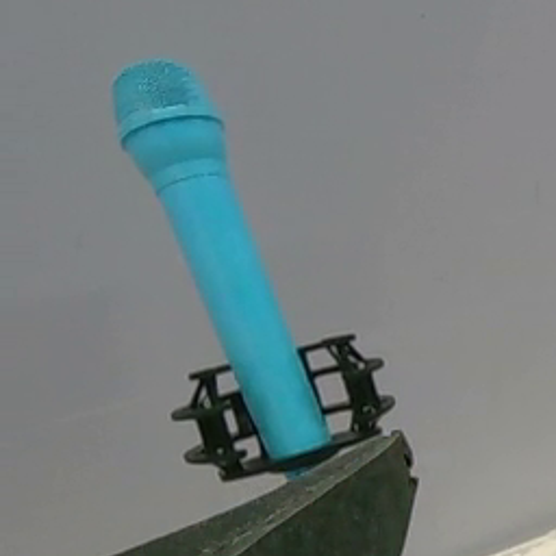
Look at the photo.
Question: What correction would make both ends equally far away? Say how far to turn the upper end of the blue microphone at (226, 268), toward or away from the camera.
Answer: turn it toward the camera by 14 degrees

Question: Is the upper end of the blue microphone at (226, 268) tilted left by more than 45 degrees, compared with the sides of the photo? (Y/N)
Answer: N

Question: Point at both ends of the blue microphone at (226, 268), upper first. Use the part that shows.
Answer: (143, 62) and (302, 453)

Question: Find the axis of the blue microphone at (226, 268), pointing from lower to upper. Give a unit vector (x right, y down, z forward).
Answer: [-0.33, -0.92, 0.20]

